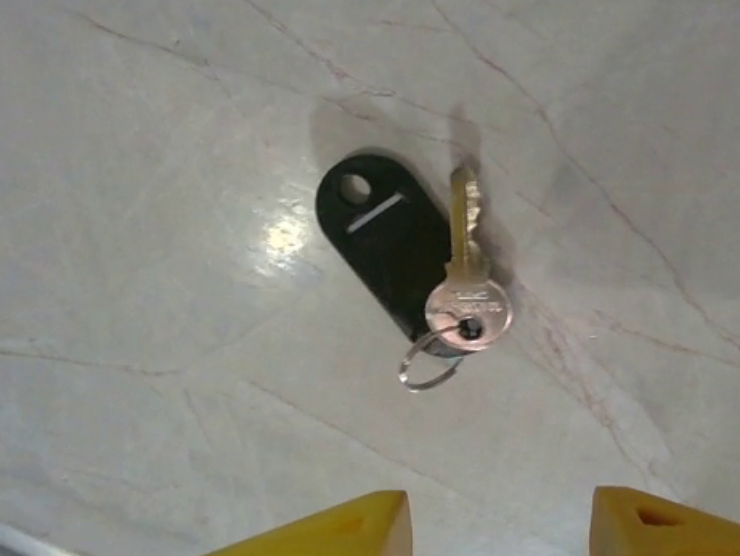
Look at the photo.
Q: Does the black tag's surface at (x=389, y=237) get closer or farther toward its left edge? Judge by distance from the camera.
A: farther
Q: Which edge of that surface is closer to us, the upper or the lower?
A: the upper edge
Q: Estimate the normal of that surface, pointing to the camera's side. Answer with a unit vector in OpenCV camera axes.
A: [-0.28, 0.39, -0.87]
